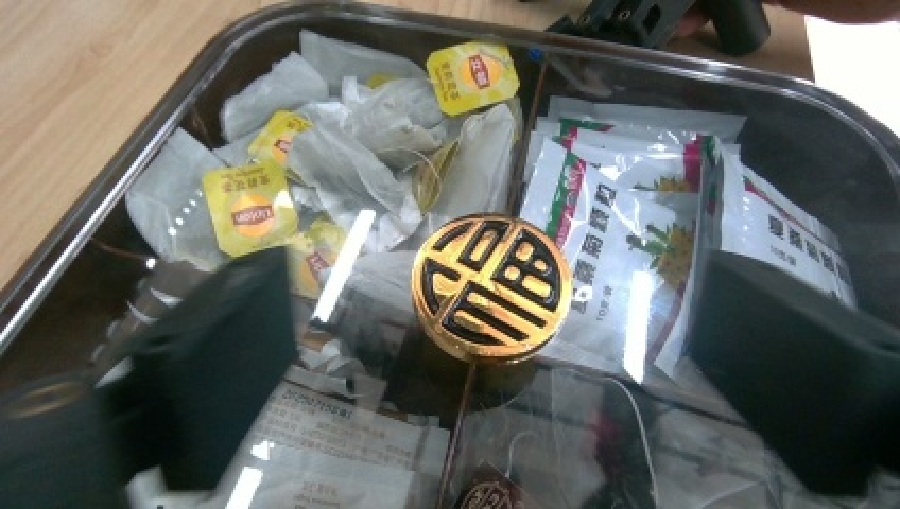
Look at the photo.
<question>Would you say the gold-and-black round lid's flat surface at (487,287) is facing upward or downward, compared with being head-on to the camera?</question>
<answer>Up</answer>
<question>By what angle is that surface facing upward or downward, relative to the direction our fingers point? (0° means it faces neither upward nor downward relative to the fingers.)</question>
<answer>44° up</answer>
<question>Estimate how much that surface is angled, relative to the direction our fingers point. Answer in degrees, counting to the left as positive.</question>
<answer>-1</answer>
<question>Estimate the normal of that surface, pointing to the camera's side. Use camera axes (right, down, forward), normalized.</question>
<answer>x=0.02, y=-0.45, z=-0.89</answer>
